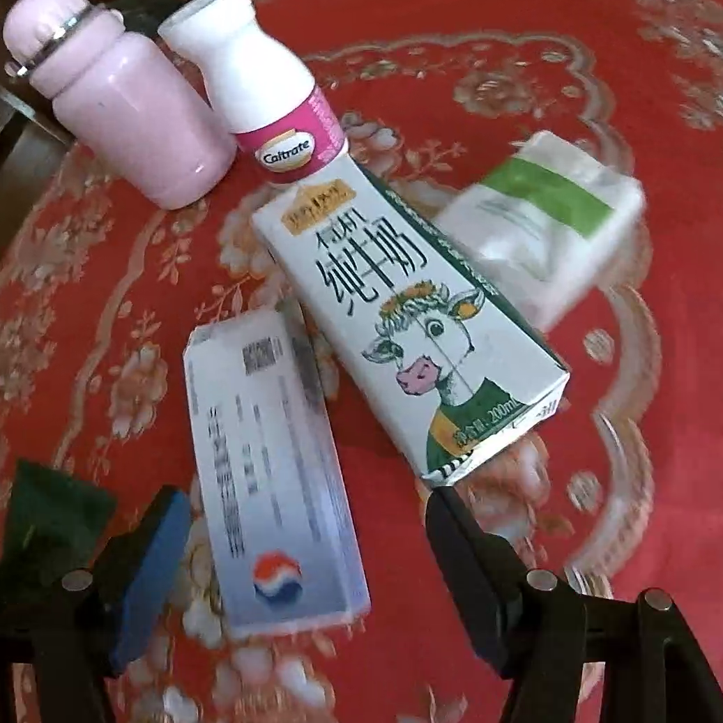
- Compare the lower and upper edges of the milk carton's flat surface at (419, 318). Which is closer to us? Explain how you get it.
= Normal (right, down, forward): x=-0.27, y=-0.36, z=-0.89
Result: The lower edge
